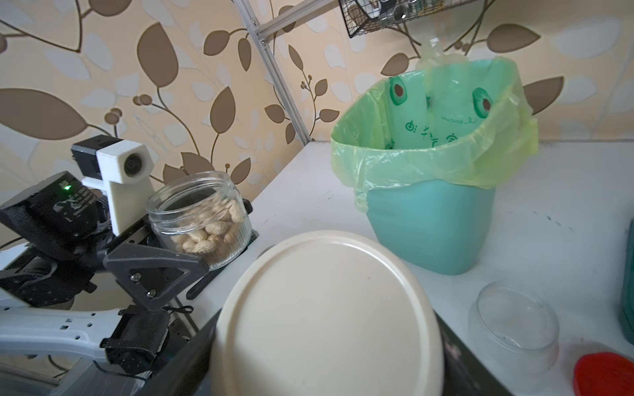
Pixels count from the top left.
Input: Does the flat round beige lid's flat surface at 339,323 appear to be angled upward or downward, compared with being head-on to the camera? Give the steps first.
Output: Normal (right, down, forward): (-0.17, -0.68, -0.72)
Result: up
